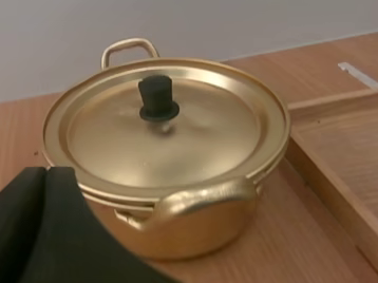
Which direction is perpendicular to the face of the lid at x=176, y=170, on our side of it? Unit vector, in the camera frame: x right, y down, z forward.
(-0.05, -0.79, -0.61)
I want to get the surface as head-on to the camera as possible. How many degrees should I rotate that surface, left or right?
Turn it 5 degrees right
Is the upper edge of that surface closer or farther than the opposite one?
Farther
